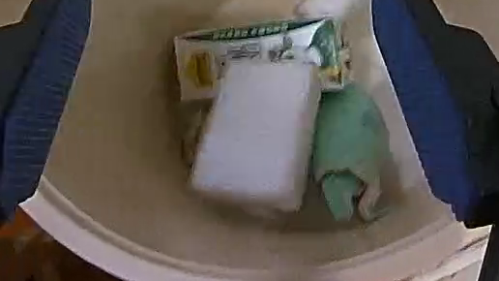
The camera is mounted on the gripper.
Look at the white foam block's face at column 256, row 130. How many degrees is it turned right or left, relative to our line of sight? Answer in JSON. {"direction": "left", "degrees": 12}
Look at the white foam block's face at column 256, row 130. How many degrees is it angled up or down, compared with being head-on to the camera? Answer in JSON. {"direction": "up", "degrees": 5}
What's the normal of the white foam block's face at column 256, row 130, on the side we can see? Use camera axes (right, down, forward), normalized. (-0.21, -0.07, -0.97)
